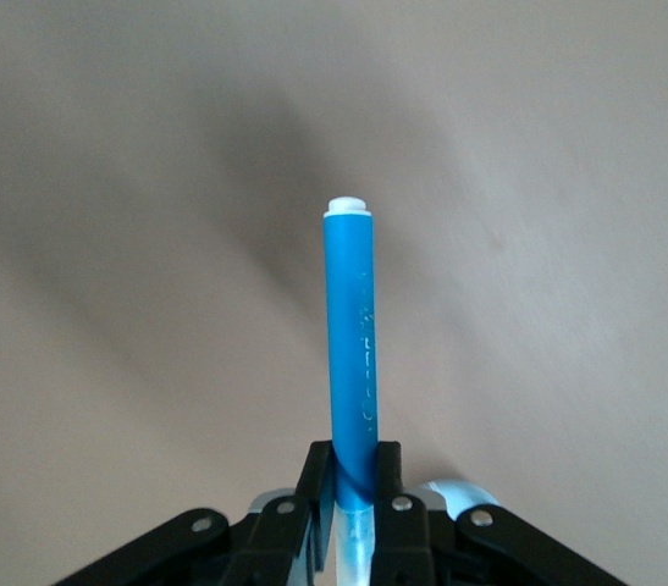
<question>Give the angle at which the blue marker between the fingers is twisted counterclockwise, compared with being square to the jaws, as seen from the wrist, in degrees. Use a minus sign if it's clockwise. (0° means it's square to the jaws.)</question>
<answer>0</answer>
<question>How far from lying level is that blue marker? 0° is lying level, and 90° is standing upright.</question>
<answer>12°</answer>
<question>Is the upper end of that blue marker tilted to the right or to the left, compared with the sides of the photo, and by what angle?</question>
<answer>To the left by 1°</answer>
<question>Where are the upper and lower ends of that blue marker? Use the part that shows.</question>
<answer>(349, 197) and (356, 584)</answer>
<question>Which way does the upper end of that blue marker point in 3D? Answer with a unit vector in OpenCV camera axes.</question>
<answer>x=-0.02, y=-1.00, z=-0.03</answer>
